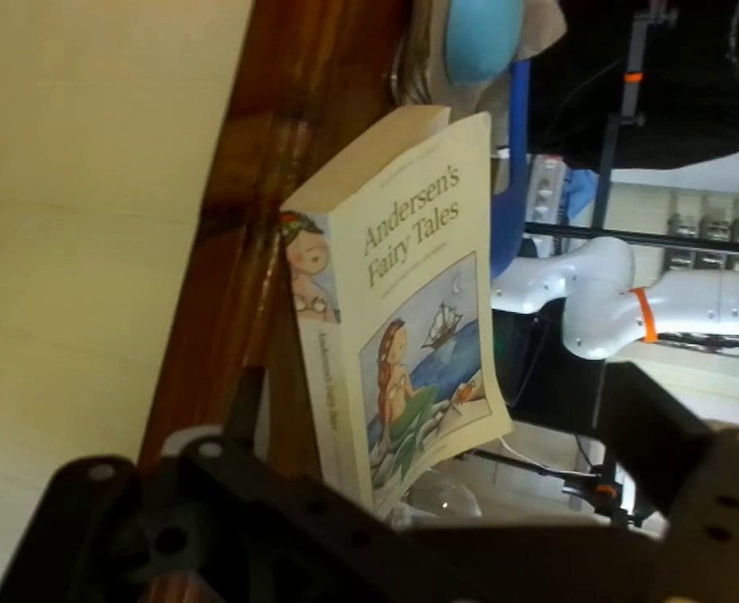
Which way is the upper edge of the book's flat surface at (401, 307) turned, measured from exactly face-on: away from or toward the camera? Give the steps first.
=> Normal (right, down, forward): [0.74, 0.32, -0.59]
Result: Toward
